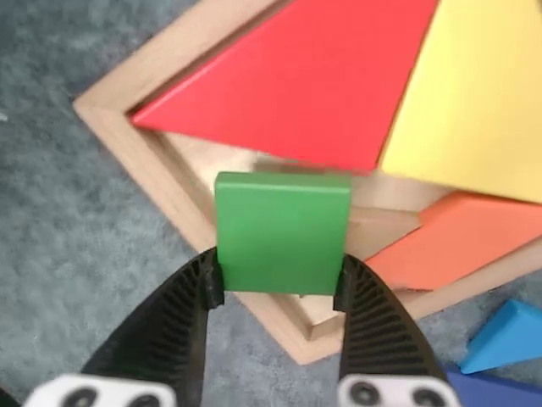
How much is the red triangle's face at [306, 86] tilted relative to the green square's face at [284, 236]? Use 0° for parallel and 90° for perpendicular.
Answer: 1 degree
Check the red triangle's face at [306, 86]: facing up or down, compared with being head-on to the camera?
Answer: down
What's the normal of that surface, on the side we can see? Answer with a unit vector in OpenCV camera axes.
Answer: [-0.05, 0.48, -0.88]
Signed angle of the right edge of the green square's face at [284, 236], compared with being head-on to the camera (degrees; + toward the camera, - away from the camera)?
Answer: 2
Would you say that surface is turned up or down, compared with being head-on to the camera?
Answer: down
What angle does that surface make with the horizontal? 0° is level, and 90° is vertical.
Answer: 2 degrees
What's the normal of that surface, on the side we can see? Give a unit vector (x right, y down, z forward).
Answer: [-0.06, 0.49, -0.87]
